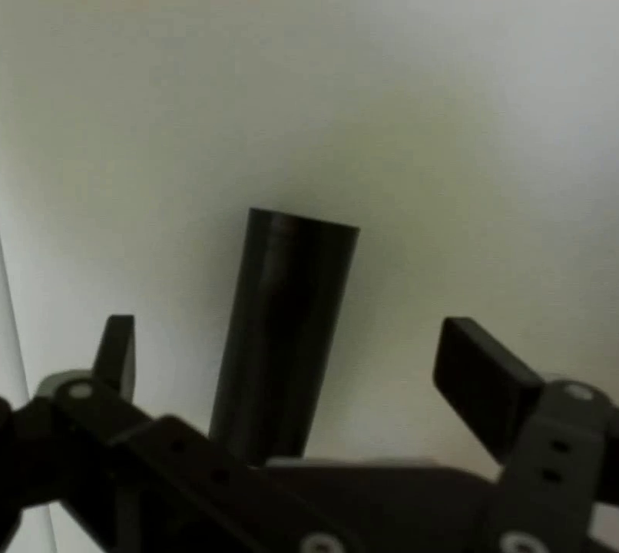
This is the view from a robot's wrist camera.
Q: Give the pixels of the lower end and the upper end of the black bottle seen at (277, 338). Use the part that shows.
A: (254, 464) and (300, 215)
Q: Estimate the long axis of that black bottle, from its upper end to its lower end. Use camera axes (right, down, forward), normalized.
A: [-0.18, 0.97, 0.17]
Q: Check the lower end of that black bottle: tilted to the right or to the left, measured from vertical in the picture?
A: to the left
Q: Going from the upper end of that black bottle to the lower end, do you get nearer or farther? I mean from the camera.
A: farther
